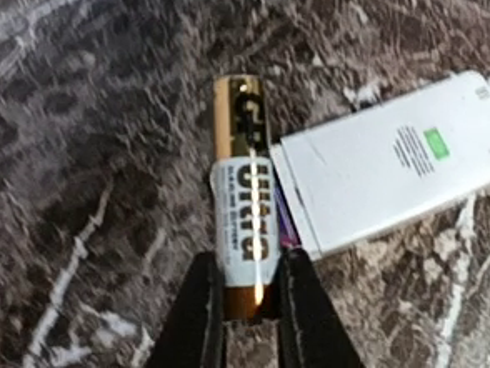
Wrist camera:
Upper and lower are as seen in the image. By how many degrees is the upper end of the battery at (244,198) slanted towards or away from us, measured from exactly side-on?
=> Away from us by 11°
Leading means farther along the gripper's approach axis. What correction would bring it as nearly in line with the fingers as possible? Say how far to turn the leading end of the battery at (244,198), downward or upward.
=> Turn it downward by 33°
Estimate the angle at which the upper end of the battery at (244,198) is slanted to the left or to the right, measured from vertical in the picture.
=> To the left by 2°
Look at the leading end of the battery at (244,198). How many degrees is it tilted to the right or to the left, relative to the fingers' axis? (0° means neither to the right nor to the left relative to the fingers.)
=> To the left by 2°
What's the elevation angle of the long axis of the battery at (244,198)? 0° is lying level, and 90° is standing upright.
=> 5°
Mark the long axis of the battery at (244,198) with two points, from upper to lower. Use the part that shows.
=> (240,75) and (248,320)
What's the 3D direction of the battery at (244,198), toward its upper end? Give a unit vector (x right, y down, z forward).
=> (-0.03, -0.98, 0.20)
